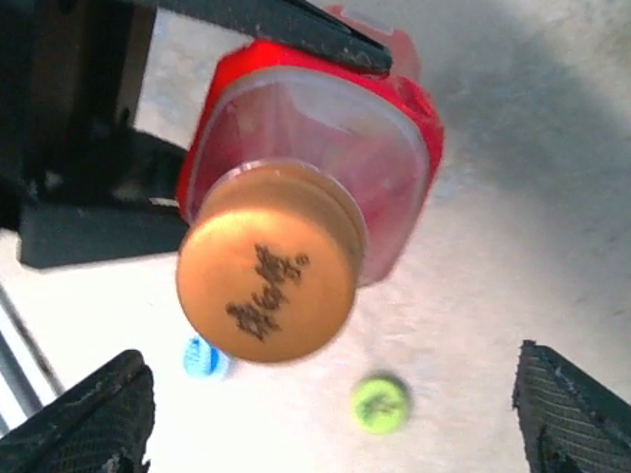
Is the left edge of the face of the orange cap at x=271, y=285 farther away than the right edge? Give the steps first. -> Normal (right, down, forward): (-0.08, 0.40, -0.92)
Result: Yes.
